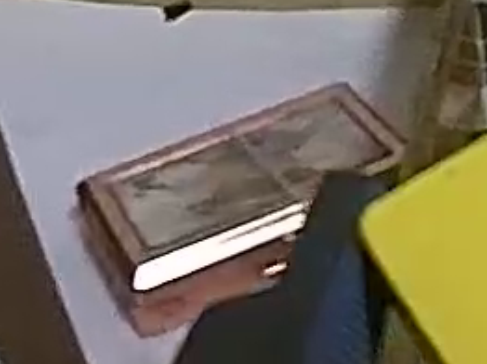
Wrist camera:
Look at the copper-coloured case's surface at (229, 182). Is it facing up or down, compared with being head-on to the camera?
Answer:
up
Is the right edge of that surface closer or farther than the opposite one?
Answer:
closer
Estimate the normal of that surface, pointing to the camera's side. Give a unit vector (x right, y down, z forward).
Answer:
(-0.16, -0.78, -0.60)
